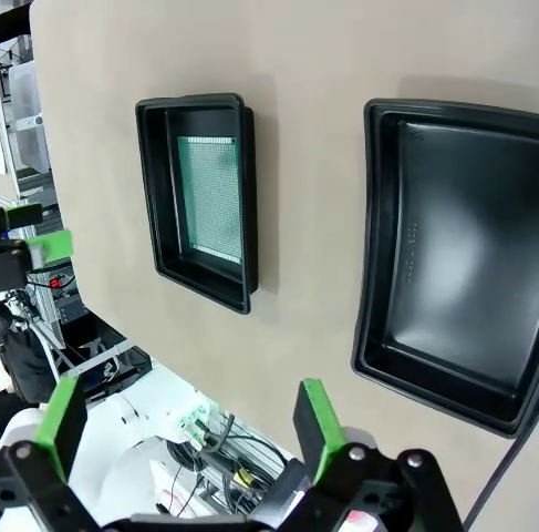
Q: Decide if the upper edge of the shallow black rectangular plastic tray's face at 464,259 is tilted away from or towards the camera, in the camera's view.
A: Towards.
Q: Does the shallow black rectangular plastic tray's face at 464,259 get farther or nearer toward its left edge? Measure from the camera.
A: Farther.
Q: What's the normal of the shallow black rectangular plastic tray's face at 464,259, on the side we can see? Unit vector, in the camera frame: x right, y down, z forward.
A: x=-0.62, y=0.33, z=-0.71
